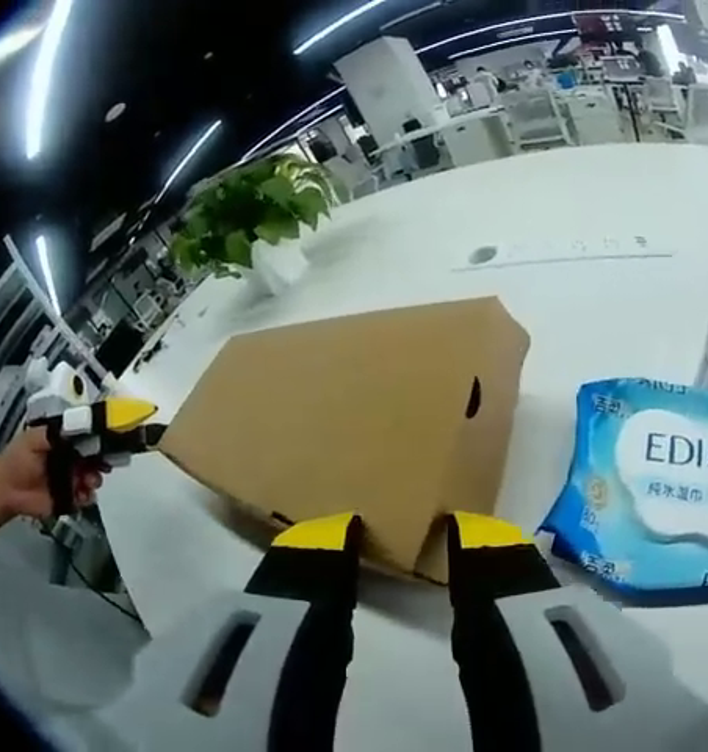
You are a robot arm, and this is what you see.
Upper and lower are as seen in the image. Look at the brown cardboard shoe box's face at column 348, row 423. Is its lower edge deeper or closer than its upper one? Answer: Closer.
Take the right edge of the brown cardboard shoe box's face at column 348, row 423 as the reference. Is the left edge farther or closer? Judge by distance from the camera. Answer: Farther.
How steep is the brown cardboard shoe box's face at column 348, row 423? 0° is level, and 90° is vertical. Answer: 5 degrees.
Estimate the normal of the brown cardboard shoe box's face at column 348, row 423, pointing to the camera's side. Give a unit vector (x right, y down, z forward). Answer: [-0.53, -0.58, -0.62]
